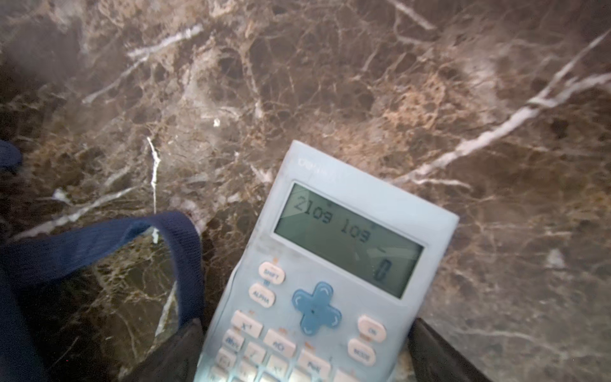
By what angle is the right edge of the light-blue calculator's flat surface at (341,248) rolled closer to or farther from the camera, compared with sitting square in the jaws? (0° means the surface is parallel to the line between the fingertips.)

7° closer.

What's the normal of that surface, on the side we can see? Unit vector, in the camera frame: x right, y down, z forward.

[-0.10, -0.05, -0.99]

